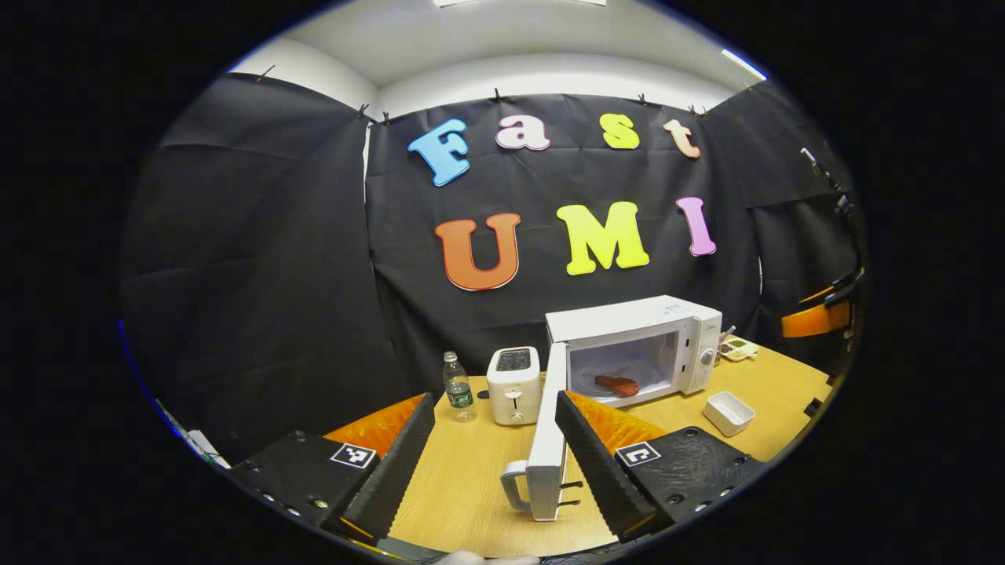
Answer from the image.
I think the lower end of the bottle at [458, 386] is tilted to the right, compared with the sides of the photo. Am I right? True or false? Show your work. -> Ends: lower [469, 421]; upper [448, 351]
Result: True
